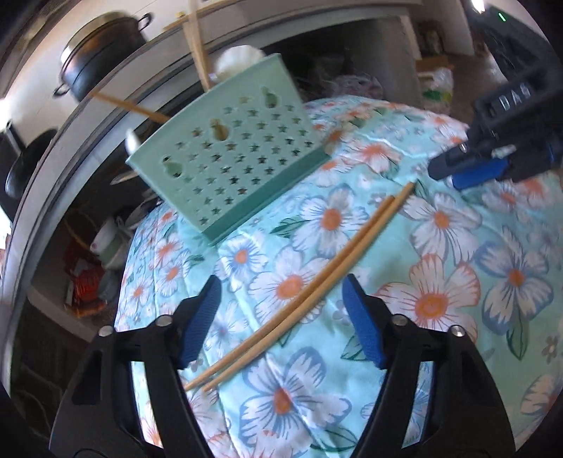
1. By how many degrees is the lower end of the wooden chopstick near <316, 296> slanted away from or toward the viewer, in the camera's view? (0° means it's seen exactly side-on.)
toward by 7°
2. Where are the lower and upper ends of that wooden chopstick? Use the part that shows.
<204, 390> and <412, 182>
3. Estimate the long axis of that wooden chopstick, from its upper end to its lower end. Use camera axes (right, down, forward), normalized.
(-0.72, 0.67, -0.17)
